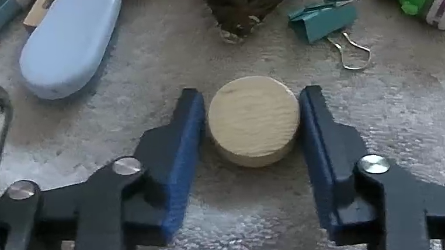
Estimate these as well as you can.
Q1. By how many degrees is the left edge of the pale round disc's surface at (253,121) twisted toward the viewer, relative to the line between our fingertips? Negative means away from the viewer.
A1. -4

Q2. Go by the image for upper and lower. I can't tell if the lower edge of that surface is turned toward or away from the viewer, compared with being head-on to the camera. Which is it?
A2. Toward

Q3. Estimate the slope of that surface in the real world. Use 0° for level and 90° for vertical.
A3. 2 degrees

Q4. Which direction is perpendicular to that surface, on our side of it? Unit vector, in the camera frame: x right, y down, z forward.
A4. x=-0.13, y=-0.36, z=-0.92

